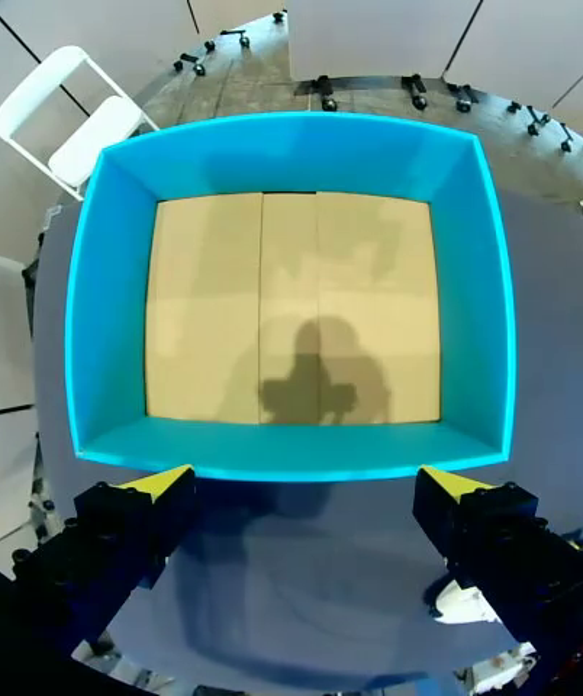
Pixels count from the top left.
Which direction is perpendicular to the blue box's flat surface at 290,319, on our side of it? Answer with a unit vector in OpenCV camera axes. x=-0.04, y=-0.02, z=-1.00
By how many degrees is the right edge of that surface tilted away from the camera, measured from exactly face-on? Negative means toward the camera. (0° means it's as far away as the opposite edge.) -2
